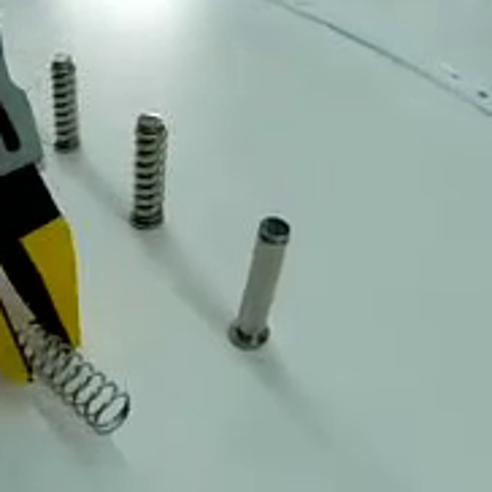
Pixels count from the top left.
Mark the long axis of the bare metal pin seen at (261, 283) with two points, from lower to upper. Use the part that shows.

(244, 348) and (276, 217)

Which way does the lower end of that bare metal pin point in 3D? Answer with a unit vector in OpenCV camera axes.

[-0.15, 0.76, 0.63]

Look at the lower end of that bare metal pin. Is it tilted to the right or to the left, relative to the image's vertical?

to the left

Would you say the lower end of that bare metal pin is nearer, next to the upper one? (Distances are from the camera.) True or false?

false

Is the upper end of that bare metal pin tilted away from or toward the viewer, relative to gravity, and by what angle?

1° away from the viewer

